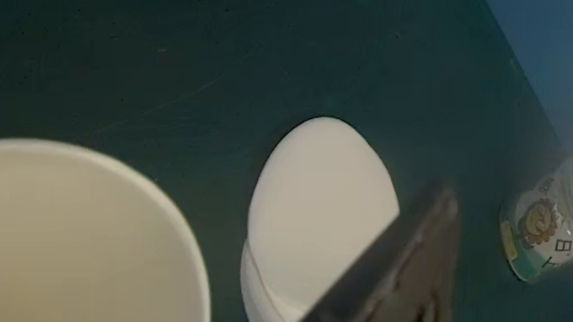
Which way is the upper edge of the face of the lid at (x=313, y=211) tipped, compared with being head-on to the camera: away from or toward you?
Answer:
away from me
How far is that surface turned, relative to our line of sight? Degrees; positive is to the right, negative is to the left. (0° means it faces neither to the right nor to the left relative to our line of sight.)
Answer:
45
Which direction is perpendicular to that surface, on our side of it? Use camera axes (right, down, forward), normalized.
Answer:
[0.65, -0.30, -0.69]
